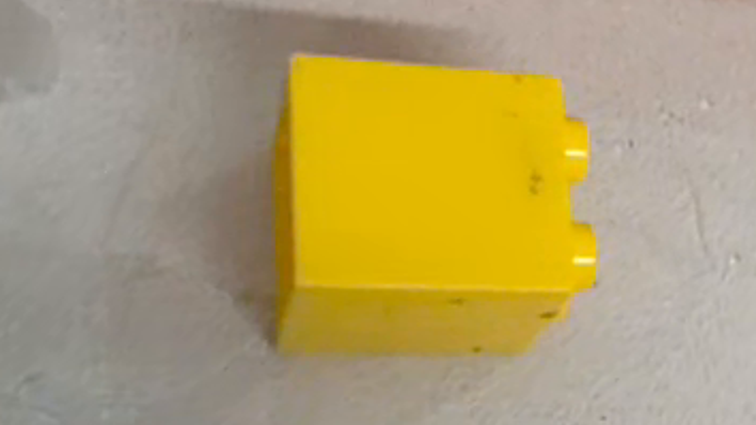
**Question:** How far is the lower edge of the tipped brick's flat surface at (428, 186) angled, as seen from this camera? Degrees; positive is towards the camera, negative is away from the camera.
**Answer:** 21

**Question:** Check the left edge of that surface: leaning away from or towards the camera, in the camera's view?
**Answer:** towards

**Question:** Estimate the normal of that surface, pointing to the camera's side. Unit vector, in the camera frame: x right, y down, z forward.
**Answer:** (0.14, -0.34, -0.93)

